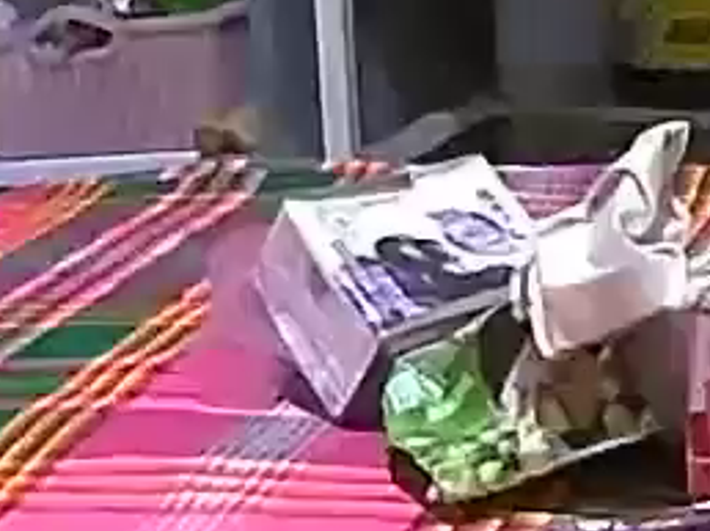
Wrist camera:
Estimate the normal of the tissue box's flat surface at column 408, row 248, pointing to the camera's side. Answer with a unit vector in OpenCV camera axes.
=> x=0.32, y=-0.71, z=-0.62
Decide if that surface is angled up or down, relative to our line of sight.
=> Up
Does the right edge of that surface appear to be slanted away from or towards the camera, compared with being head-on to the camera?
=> Away from the camera
